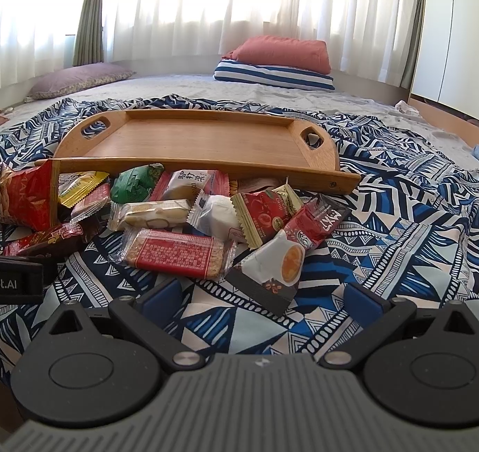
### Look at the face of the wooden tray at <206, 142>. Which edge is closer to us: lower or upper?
the lower edge

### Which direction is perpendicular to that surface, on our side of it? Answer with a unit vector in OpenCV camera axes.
(0.07, -0.79, -0.61)

